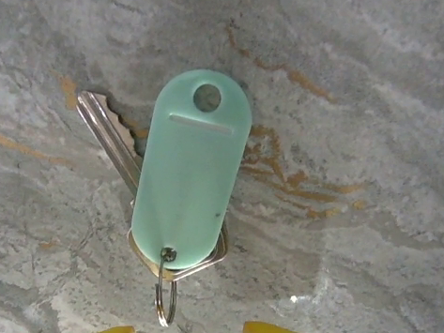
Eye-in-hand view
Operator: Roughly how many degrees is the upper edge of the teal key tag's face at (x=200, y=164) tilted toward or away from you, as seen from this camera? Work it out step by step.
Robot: Normal (right, down, forward): [-0.01, 0.31, -0.95]
Result: 18° toward
